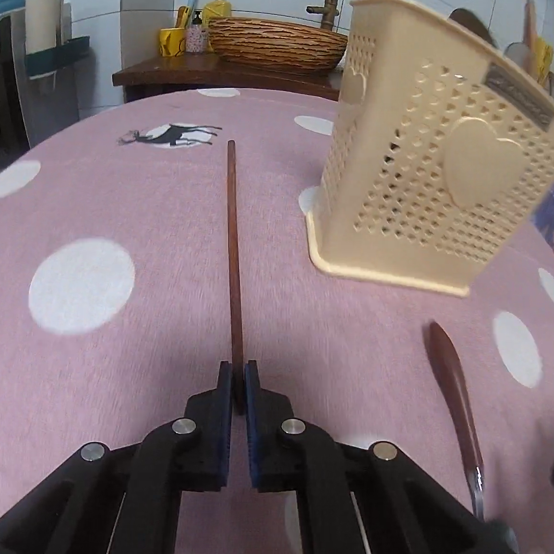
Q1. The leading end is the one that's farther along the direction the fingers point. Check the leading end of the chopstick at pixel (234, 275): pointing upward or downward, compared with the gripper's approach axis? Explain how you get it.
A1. Ends: upper (230, 140); lower (239, 411)
Axis, lower to upper (right, down, forward): x=-0.11, y=-0.78, z=0.62
Fingers: x=-0.14, y=-0.21, z=0.97
Result: up

